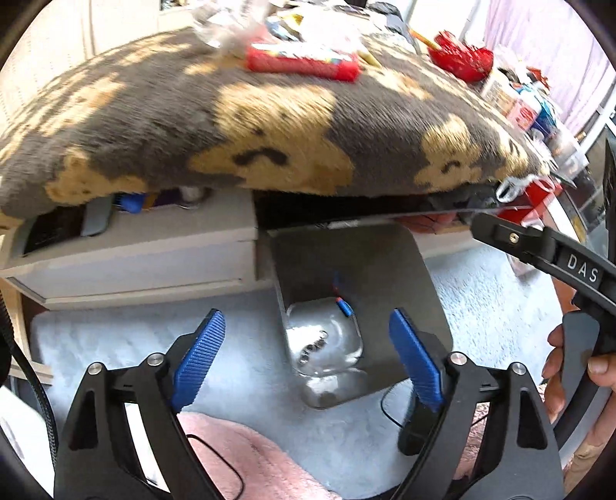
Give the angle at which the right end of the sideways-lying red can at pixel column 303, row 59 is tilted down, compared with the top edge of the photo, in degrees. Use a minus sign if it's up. 7
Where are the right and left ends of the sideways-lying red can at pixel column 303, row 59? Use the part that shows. column 360, row 70 and column 246, row 56
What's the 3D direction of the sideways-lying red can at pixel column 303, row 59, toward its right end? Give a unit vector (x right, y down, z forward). x=0.98, y=0.00, z=0.21
